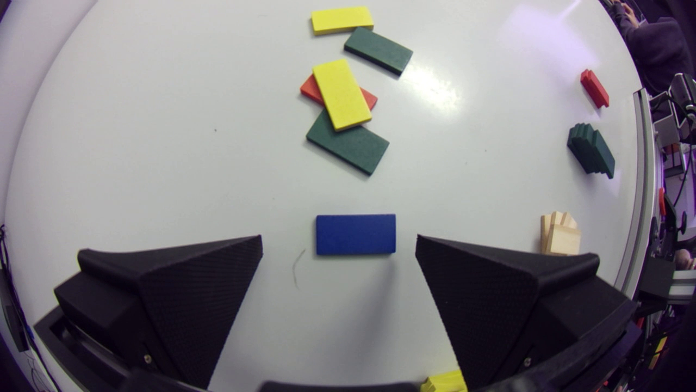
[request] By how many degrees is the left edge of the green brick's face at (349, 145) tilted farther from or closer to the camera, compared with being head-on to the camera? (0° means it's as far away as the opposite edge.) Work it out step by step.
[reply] Normal (right, down, forward): (0.07, -0.06, -1.00)
Result: Closer by 4 degrees.
